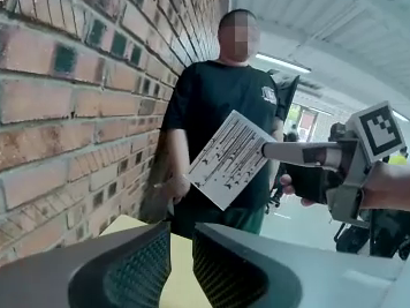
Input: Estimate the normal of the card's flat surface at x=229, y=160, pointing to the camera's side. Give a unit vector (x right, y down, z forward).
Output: x=-0.21, y=0.00, z=-0.98
